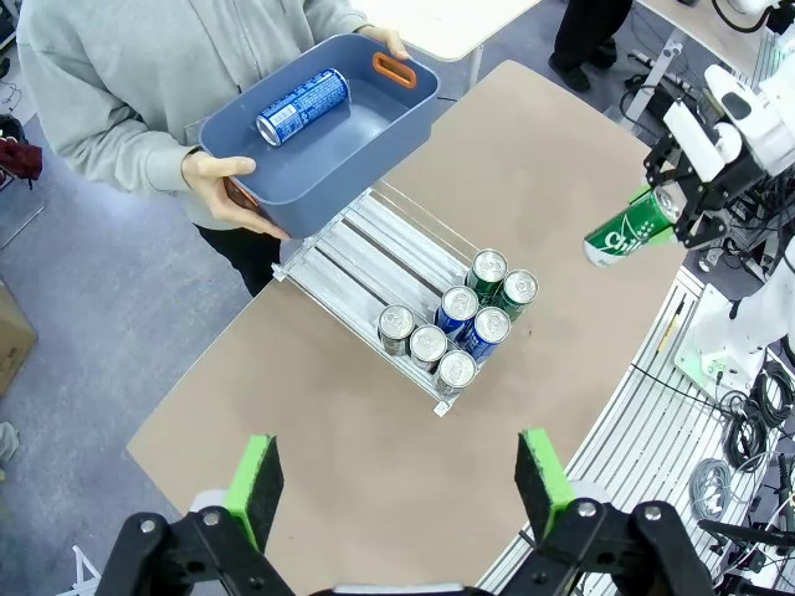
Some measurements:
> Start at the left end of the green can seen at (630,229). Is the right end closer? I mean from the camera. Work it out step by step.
Ends: right (673,198); left (588,259)
Axis, left to right (right, down, forward): [0.37, -0.39, -0.84]
Result: Yep.
